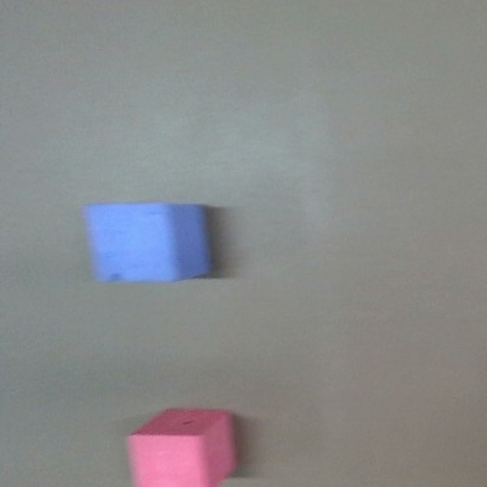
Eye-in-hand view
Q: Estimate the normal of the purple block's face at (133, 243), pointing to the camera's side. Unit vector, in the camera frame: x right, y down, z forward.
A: [-0.35, 0.09, -0.93]
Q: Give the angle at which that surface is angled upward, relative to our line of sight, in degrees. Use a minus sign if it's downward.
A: -7
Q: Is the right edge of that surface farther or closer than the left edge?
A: closer
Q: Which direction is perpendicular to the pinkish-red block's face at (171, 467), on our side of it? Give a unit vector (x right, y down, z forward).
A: [-0.38, 0.09, -0.92]
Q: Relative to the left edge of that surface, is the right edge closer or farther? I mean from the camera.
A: closer
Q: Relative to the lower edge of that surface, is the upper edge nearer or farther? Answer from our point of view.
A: nearer
